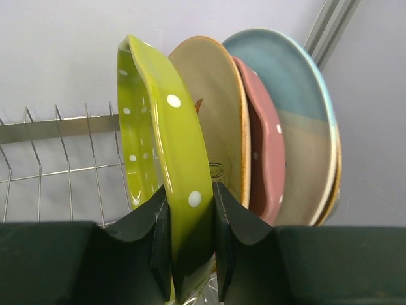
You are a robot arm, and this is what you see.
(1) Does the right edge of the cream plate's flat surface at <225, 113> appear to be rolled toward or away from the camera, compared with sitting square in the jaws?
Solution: Toward.
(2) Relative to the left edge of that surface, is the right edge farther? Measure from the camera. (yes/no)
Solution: No.
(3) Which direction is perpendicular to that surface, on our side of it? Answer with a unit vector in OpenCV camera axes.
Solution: (-0.87, 0.01, -0.50)
